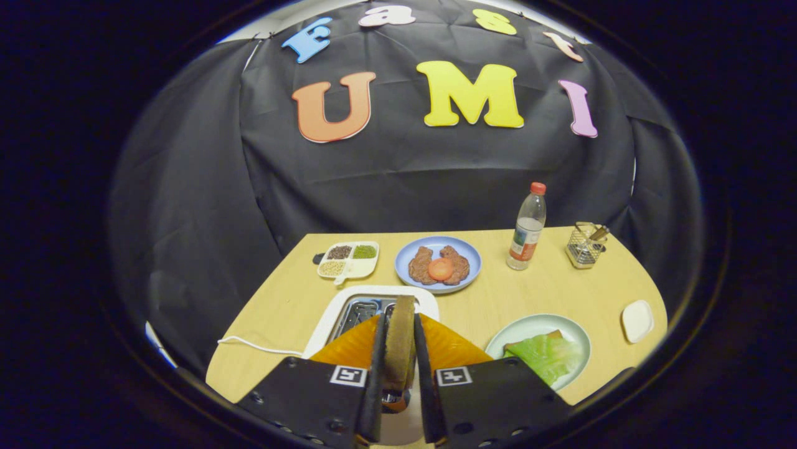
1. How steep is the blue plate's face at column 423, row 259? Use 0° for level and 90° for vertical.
3°
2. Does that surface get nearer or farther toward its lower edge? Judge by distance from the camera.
Nearer
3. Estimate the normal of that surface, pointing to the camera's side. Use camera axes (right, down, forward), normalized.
[-0.12, -0.86, -0.50]
